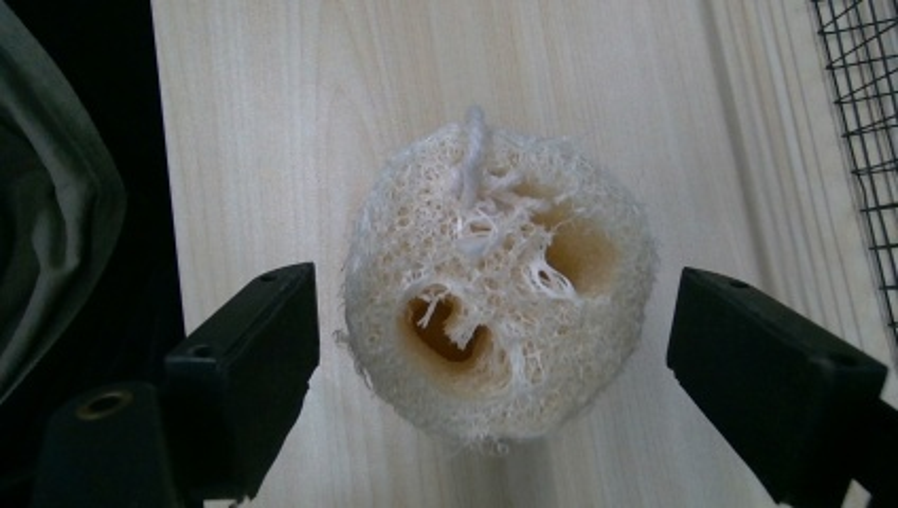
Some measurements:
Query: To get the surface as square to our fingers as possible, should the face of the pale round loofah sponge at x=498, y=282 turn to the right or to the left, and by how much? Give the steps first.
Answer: Normal (right, down, forward): [0.00, 0.08, -1.00]
Fingers: [-0.01, -0.31, 0.95]
Result: 0 degrees
